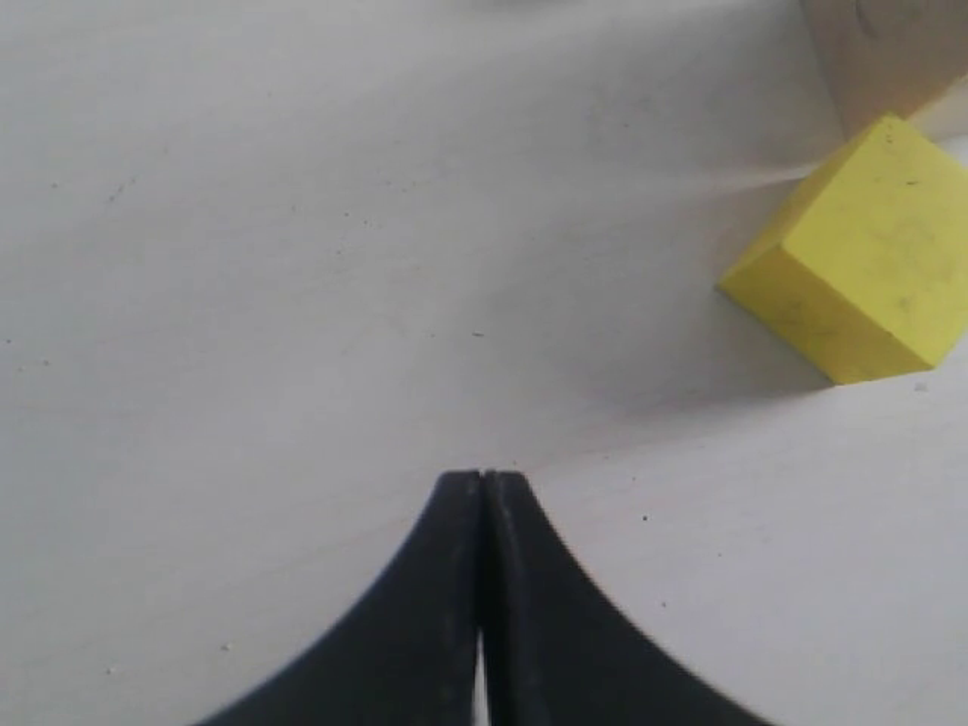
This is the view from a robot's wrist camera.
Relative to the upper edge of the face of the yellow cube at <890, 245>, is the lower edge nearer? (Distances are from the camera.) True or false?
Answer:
true
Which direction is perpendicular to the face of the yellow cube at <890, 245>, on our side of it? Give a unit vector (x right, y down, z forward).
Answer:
[0.02, -0.12, -0.99]
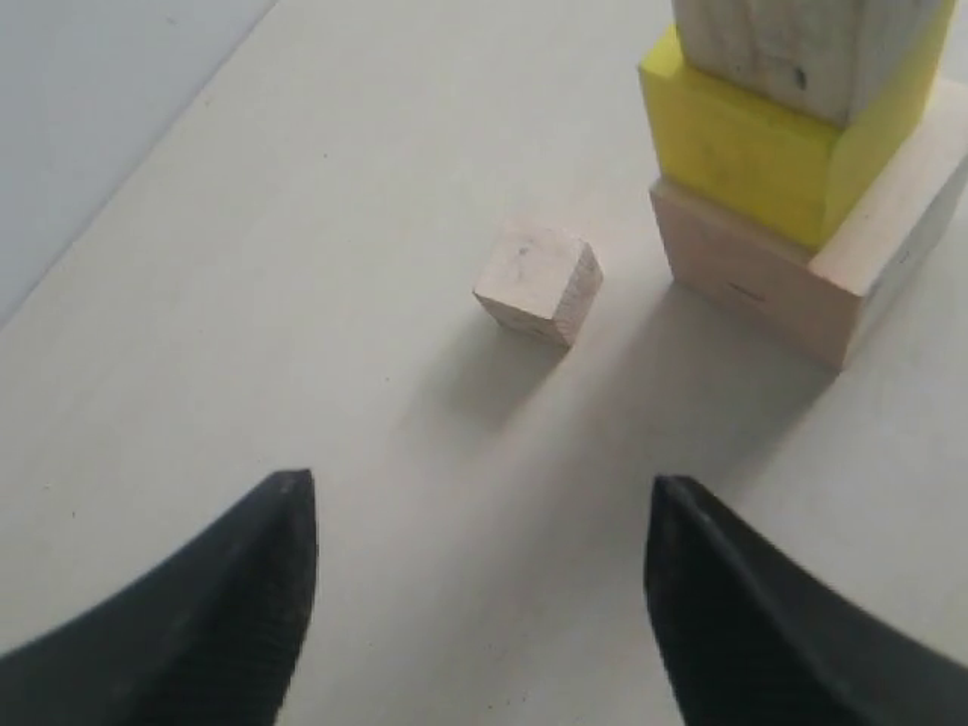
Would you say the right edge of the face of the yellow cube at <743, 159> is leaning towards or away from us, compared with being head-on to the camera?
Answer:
towards
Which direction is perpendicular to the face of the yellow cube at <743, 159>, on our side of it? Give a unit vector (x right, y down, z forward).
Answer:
[-0.62, 0.78, -0.05]
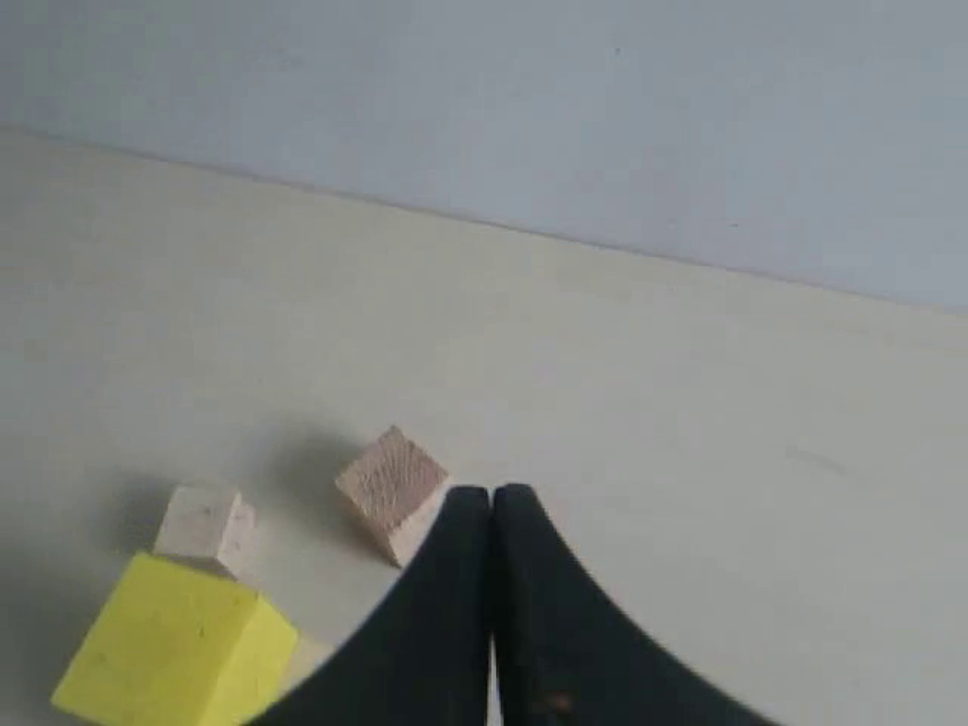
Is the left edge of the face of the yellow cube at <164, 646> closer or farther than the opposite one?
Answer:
farther
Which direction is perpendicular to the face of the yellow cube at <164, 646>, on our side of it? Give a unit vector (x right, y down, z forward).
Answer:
[-0.08, -0.53, -0.84]
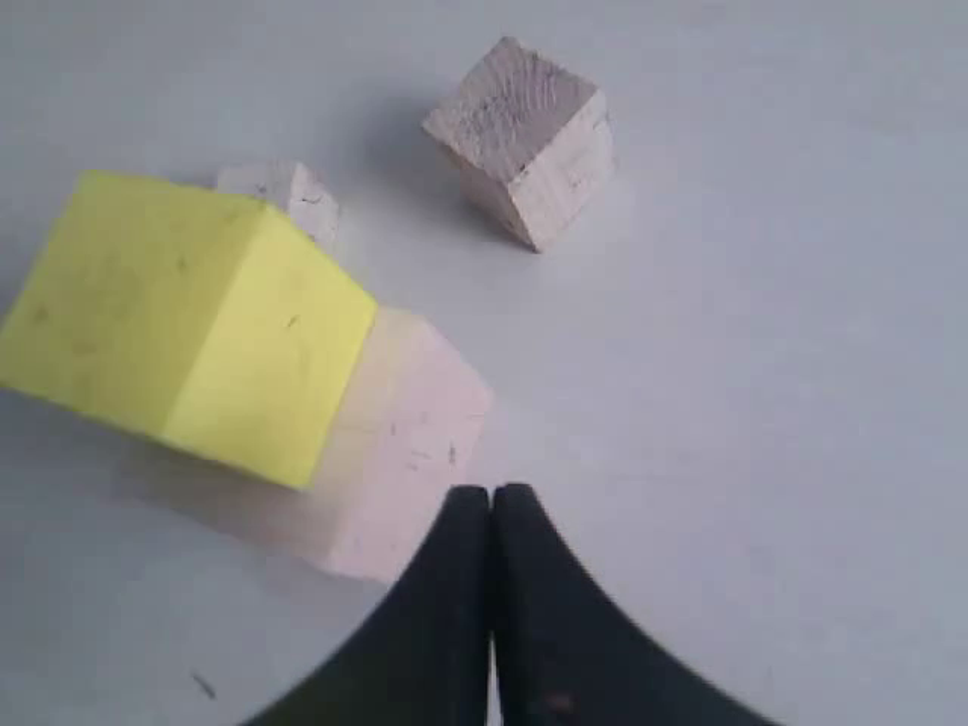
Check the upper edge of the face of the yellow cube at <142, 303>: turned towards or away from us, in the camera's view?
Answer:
away
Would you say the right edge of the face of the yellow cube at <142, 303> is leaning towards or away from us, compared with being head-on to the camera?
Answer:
towards
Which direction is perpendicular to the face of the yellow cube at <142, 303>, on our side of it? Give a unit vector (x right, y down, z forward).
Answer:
[-0.31, -0.28, -0.91]
